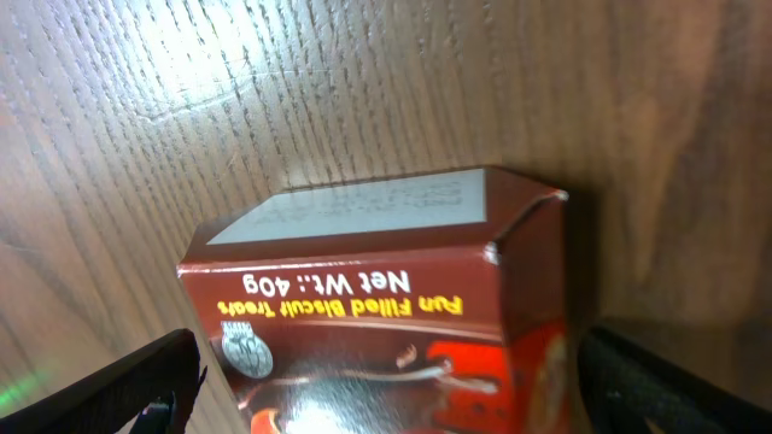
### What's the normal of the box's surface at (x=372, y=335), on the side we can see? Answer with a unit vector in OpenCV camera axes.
[-0.24, 0.37, -0.90]

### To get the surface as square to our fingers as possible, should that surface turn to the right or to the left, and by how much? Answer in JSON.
{"turn": "right", "degrees": 14}

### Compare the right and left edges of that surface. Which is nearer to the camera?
the right edge

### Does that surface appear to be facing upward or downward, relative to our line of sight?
down

